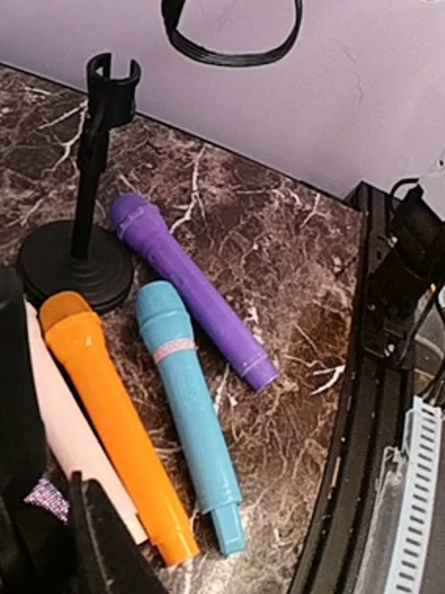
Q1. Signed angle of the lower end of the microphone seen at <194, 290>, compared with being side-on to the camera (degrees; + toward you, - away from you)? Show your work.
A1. Ends: lower <267, 385>; upper <118, 197>
Axis, upper to lower (right, down, forward): [0.62, 0.75, -0.24]
Result: 17

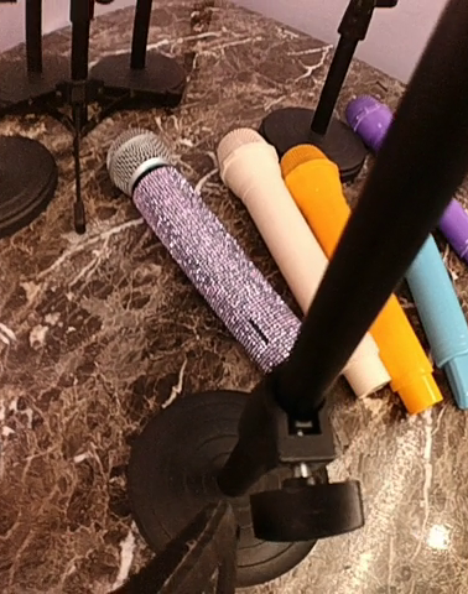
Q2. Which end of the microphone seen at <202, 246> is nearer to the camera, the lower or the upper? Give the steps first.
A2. Ends: lower <290, 353>; upper <118, 136>
Axis, upper to lower (right, down, forward): [0.60, 0.73, -0.33]
Result: The lower end

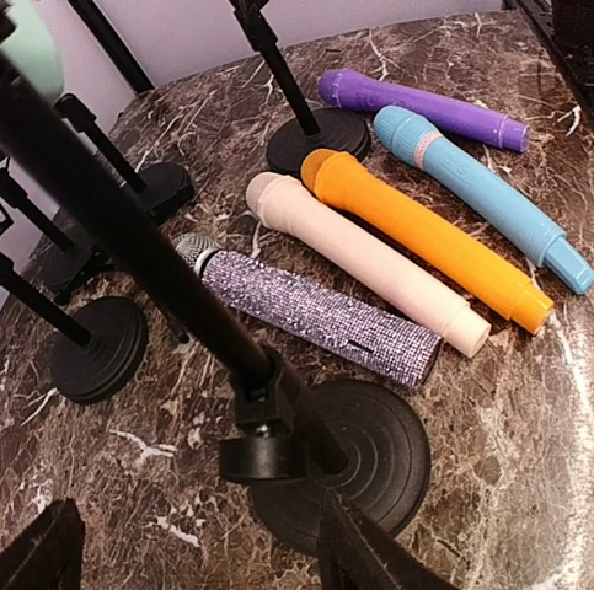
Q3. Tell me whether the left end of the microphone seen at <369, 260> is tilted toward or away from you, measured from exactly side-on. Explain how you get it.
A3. Ends: left <249, 183>; right <482, 345>
Axis, right to left (right, down, forward): [-0.65, -0.54, 0.54]
Result: Away from me

